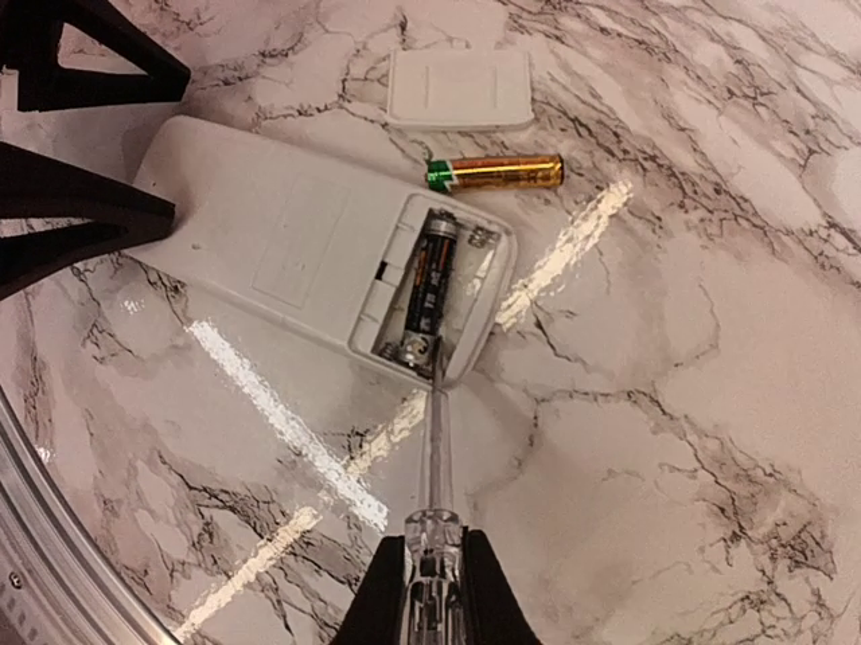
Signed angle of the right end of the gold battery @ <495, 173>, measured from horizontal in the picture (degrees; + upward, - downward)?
3
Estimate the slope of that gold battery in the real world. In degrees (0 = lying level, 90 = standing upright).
3 degrees
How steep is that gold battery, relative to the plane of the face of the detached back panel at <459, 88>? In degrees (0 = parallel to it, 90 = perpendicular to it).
4 degrees
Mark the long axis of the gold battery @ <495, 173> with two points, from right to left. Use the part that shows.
<564, 170> and <425, 177>
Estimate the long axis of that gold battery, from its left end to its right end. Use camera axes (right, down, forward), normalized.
(1.00, -0.07, -0.04)
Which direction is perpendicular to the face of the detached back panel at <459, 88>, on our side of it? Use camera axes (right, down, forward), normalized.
(-0.10, -0.07, -0.99)
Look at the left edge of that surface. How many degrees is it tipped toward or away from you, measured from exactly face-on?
away by 3 degrees
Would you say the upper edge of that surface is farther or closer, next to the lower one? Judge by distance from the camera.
farther
